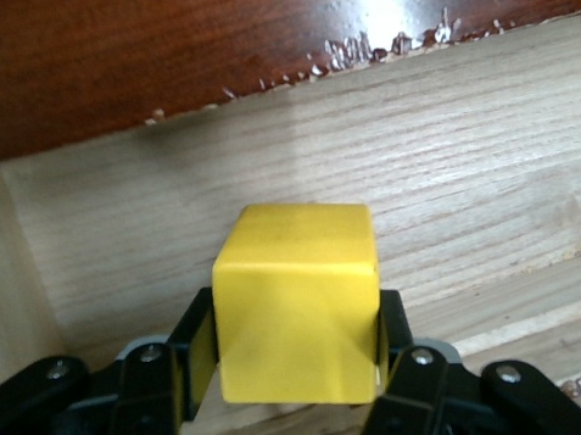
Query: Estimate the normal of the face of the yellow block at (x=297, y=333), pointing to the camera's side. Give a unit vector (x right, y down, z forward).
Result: [-0.10, 0.36, -0.93]
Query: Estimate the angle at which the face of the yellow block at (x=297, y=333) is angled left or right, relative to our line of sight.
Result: 5° left
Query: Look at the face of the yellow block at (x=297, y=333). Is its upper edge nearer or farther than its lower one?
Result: nearer
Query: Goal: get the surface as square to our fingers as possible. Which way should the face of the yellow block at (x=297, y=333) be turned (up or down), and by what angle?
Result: turn it 5° up
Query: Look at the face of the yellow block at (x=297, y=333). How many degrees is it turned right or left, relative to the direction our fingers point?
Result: 1° left
